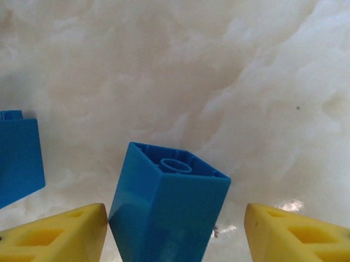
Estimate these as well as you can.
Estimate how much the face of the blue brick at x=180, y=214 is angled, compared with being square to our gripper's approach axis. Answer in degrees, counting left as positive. -23
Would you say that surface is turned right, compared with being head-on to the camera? yes
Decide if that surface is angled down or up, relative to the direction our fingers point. up
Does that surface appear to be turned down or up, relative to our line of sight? down
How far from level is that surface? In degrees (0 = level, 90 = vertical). 30 deg
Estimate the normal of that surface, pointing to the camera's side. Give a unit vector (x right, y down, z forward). (0.38, 0.19, -0.90)
